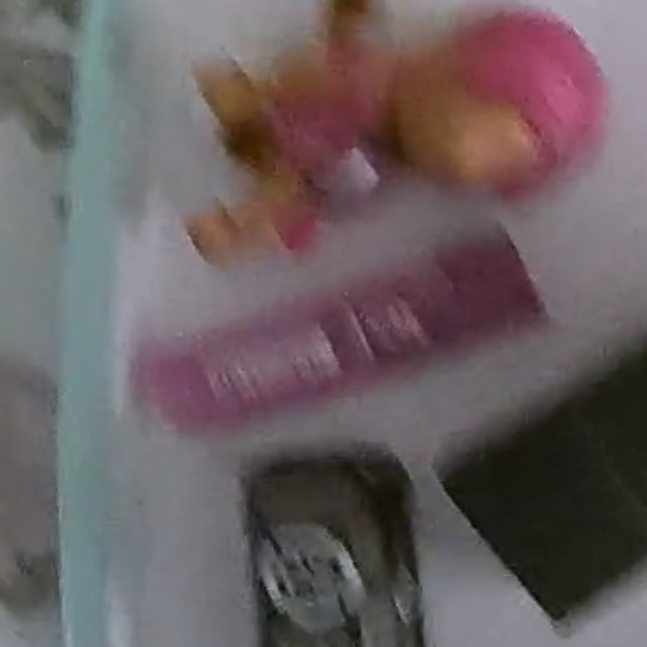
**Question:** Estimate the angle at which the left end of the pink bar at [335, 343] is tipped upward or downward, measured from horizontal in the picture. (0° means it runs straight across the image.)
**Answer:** downward by 19°

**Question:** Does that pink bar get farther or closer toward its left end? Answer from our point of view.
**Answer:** farther

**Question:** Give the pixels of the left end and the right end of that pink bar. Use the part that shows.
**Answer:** [139, 404] and [527, 267]

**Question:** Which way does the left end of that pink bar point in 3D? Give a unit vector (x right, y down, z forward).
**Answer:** x=-0.91, y=0.35, z=0.21

